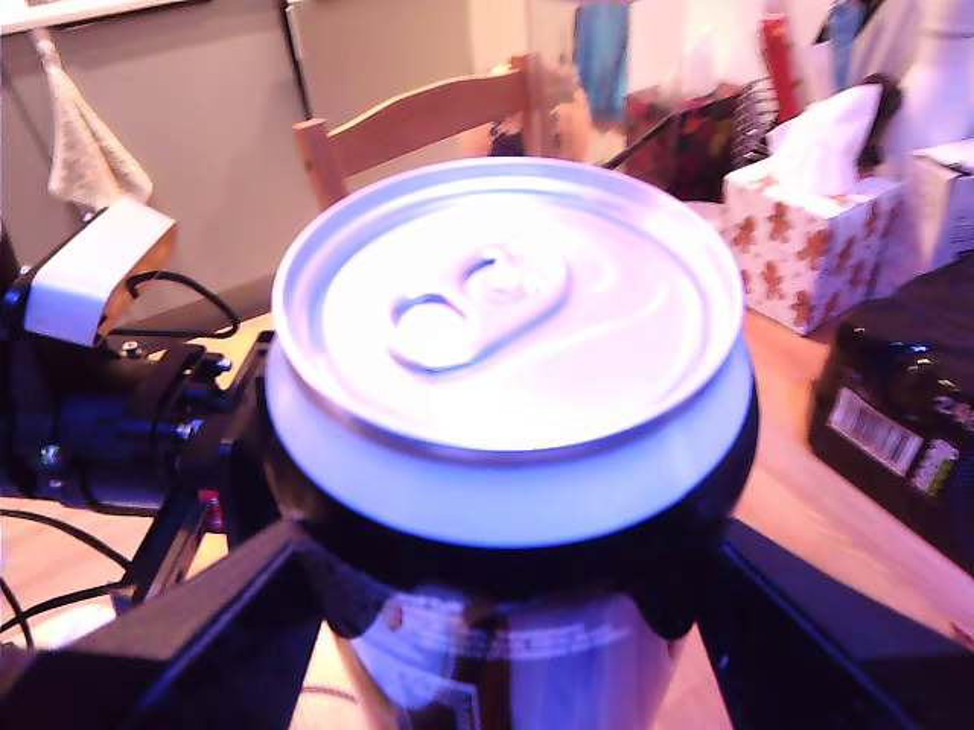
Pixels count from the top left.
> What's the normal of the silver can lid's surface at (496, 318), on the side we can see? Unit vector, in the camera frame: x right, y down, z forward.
(-0.03, -0.67, -0.74)
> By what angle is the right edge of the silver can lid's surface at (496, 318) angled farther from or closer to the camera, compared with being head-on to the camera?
Closer to the camera by 2 deg.
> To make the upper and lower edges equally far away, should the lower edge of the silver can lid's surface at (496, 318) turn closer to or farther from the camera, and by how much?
Turn it farther from the camera by 46 deg.
